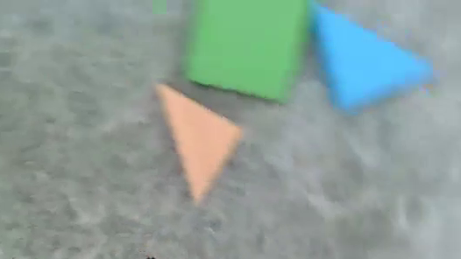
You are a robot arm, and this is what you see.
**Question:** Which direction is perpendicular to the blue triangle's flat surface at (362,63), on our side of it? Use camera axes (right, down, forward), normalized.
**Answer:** x=0.15, y=0.21, z=-0.97

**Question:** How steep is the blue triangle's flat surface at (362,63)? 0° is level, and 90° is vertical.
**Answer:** 4°

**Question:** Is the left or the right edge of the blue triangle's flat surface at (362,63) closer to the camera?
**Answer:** left

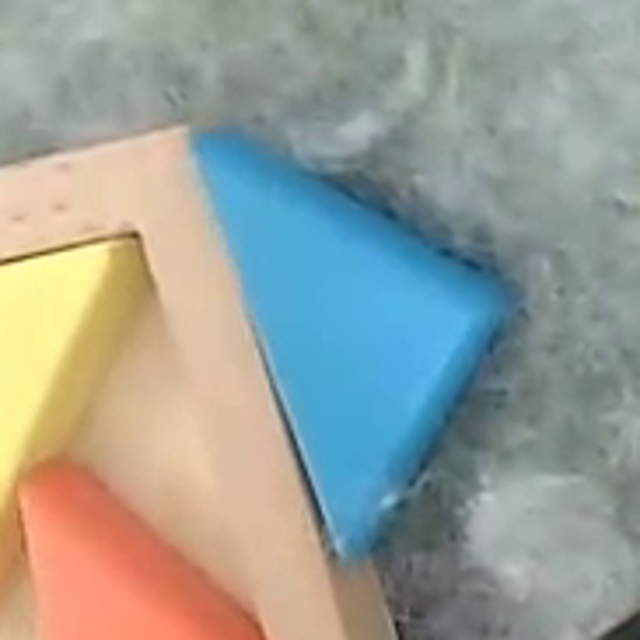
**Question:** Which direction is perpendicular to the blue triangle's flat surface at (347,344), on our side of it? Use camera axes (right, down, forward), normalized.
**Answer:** x=-0.51, y=0.20, z=-0.84

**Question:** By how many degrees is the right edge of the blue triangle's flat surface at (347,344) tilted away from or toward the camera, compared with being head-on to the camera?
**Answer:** 30° toward

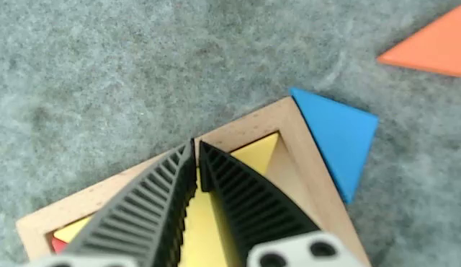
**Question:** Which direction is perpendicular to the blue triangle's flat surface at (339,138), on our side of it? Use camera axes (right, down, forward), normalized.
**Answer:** x=-0.19, y=0.13, z=-0.97

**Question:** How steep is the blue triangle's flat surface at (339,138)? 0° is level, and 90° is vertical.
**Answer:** 4°

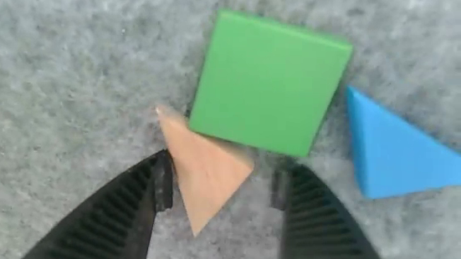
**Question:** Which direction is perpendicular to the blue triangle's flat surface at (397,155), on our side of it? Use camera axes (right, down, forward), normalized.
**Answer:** x=-0.01, y=0.43, z=-0.90

